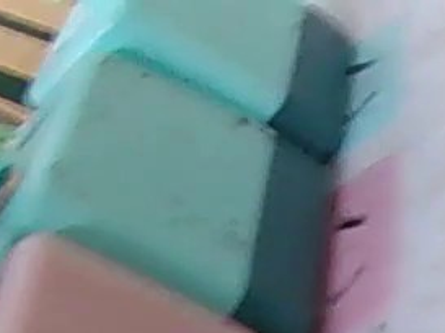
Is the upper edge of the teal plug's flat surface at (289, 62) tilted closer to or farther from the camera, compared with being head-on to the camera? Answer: farther
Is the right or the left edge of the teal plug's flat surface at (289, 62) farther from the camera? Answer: right
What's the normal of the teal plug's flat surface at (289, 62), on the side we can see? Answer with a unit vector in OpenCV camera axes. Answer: (0.61, -0.52, -0.60)
